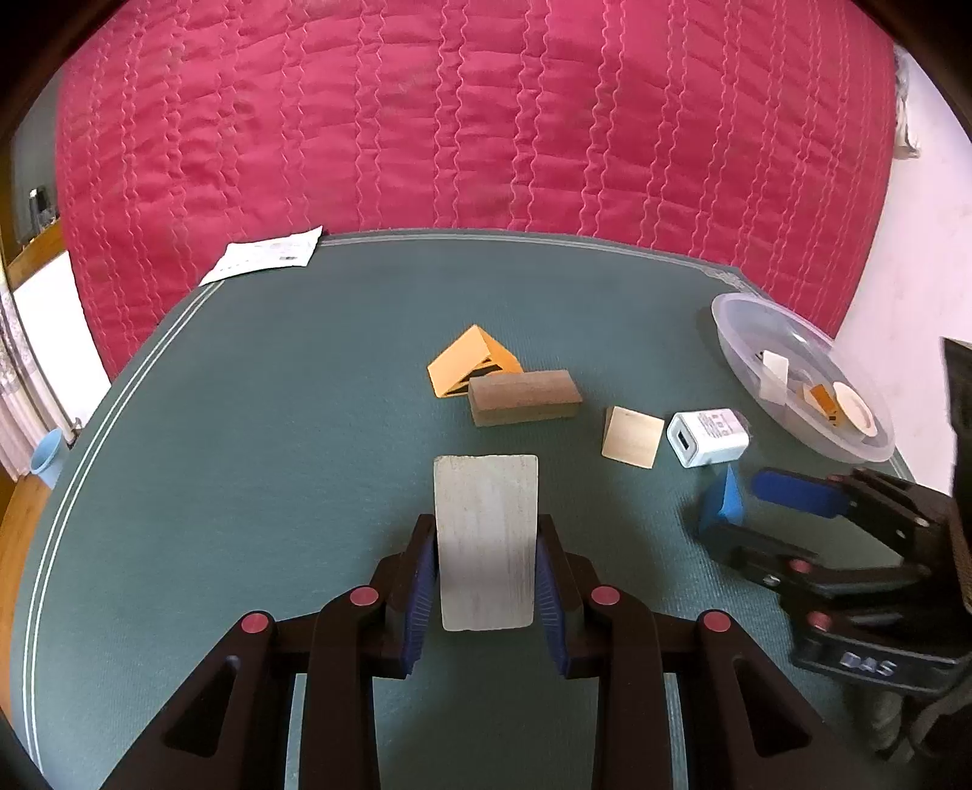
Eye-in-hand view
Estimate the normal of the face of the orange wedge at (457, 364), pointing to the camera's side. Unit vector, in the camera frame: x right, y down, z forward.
x=-0.59, y=-0.39, z=-0.70
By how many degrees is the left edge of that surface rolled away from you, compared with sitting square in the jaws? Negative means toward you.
37
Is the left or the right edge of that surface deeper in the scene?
The left edge
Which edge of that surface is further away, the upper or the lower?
The upper edge
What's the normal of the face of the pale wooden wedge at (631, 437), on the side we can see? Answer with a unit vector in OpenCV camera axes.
x=-0.15, y=-0.04, z=-0.99
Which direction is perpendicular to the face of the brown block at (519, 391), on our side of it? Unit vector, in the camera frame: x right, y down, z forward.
x=0.08, y=-0.64, z=-0.76
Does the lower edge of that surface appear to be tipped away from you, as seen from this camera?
Nope
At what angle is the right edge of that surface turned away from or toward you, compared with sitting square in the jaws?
Away from me by 4 degrees
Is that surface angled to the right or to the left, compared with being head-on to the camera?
To the right
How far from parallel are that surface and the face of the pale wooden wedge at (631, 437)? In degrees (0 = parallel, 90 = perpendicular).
40 degrees
